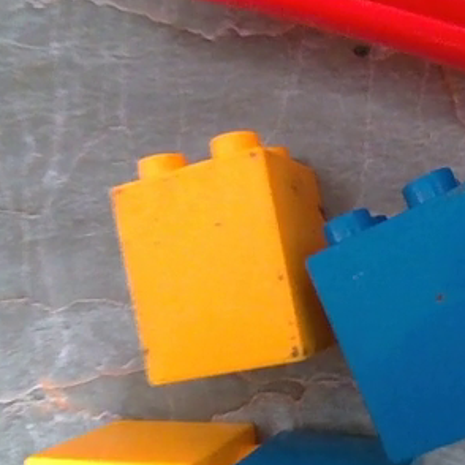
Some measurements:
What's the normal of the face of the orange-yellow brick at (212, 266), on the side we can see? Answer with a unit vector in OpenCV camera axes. [-0.43, -0.05, -0.90]
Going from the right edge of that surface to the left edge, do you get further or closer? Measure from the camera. further
